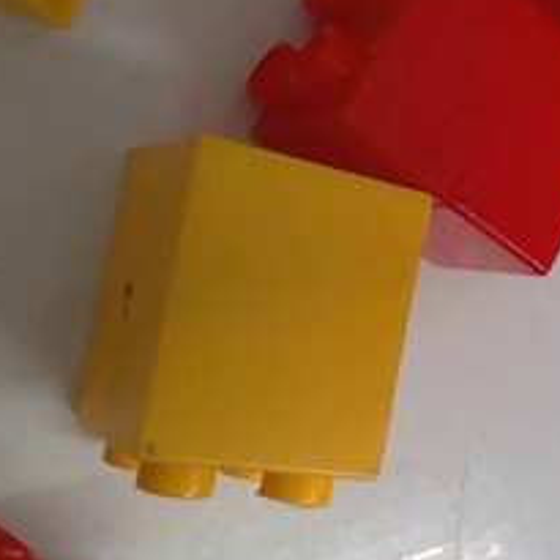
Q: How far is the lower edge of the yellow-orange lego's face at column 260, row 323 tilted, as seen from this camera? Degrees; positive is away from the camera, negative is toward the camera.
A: 6
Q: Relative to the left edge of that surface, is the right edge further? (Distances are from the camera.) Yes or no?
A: Yes.
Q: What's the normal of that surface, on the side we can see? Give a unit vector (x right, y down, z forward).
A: (0.36, 0.06, -0.93)
